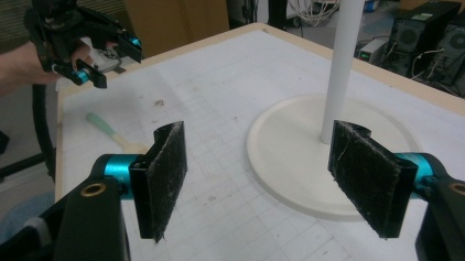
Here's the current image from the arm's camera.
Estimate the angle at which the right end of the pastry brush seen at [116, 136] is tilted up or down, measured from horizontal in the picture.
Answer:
37 degrees down
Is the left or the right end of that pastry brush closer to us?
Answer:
the right end
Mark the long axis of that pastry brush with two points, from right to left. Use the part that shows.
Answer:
[142, 156] and [87, 114]
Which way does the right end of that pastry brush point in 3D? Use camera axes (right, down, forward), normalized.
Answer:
[0.76, 0.35, -0.55]
